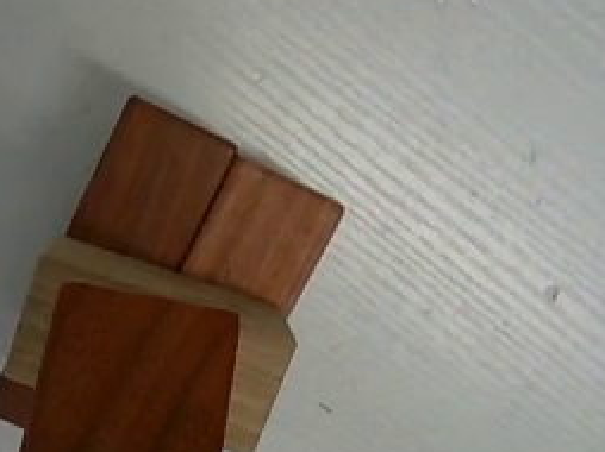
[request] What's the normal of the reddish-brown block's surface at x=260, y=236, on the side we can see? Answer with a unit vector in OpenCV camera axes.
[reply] x=0.18, y=0.14, z=-0.97
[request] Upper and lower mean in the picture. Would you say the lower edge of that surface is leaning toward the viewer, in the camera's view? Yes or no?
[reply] No
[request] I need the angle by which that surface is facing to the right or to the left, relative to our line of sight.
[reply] 8 degrees right
